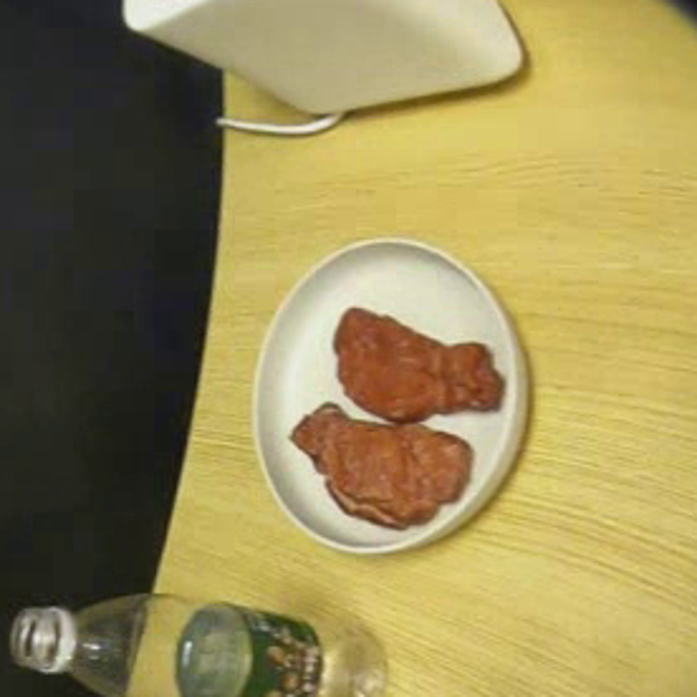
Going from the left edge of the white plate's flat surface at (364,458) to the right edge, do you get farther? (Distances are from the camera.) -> no
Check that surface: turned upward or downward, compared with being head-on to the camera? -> up
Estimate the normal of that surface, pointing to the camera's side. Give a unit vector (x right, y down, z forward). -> (-0.65, -0.27, -0.71)
